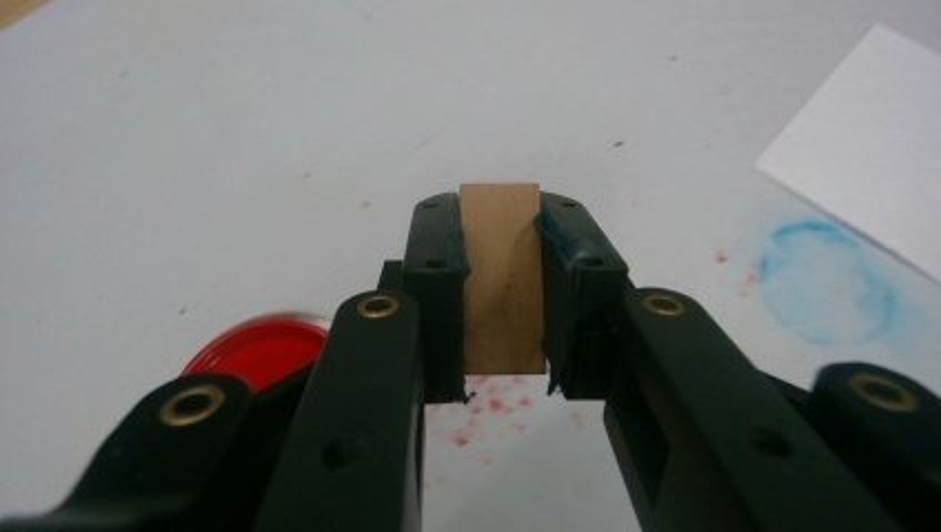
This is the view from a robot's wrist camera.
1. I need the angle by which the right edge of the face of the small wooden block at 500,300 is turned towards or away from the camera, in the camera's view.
6° away
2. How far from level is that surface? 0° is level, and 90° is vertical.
20°
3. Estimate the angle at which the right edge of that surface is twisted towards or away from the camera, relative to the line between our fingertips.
2° away
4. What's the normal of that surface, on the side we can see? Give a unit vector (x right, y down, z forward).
[0.04, -0.07, -1.00]
